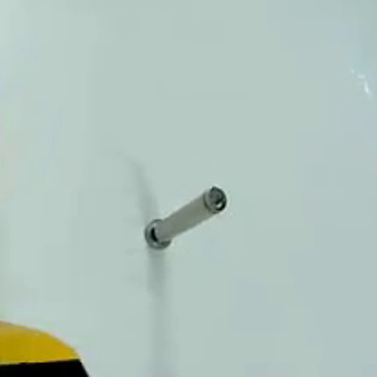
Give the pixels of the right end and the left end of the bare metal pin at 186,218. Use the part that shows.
224,193 and 147,241

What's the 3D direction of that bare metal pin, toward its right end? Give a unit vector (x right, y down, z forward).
x=0.52, y=-0.37, z=-0.77

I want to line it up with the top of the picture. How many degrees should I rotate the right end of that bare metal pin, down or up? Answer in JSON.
{"turn": "down", "degrees": 32}

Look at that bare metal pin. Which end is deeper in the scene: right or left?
Left.

